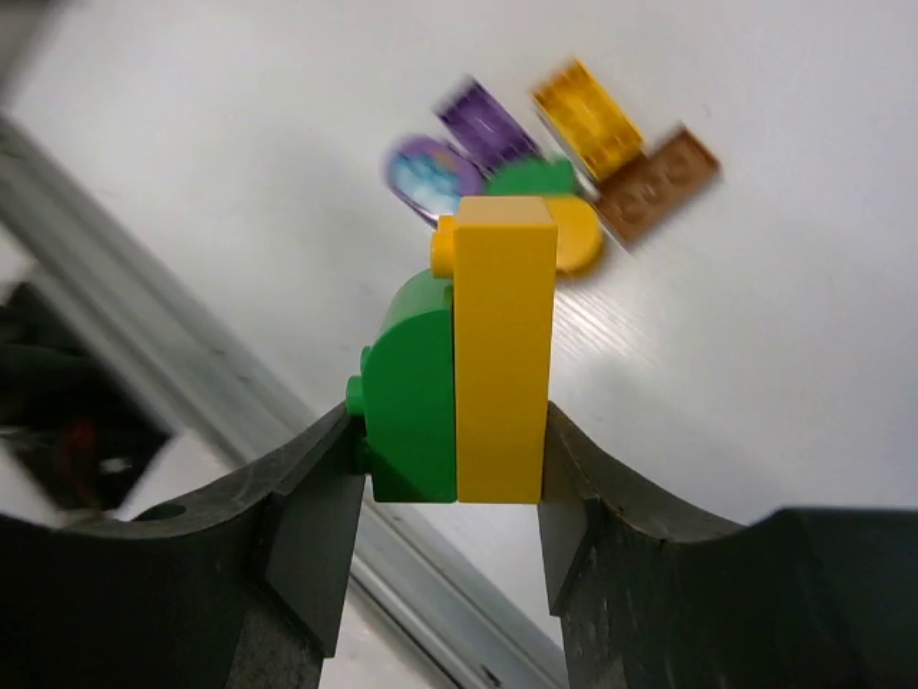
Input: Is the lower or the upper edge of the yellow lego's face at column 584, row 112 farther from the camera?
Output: The upper edge
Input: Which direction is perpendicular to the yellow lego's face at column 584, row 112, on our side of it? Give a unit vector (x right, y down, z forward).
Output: x=-0.31, y=-0.09, z=-0.95
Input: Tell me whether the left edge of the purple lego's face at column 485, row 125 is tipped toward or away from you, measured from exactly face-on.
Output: Away from me
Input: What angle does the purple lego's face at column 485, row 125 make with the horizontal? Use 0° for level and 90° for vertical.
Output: 3 degrees
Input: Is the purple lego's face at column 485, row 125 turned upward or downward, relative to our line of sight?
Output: Upward
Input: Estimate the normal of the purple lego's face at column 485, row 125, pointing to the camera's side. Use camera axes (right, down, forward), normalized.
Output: x=-0.31, y=-0.14, z=-0.94
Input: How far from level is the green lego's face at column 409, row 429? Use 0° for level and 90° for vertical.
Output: 27 degrees
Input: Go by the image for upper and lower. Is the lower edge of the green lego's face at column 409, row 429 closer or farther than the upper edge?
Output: Farther
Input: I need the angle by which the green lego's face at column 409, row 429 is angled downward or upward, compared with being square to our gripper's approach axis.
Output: Upward by 31 degrees
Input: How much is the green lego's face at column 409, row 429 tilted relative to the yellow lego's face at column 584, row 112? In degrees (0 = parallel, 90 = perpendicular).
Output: 27 degrees
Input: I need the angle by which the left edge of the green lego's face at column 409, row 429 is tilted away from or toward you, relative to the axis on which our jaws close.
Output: Away from me by 4 degrees
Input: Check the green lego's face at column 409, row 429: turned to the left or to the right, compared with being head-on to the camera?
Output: To the left
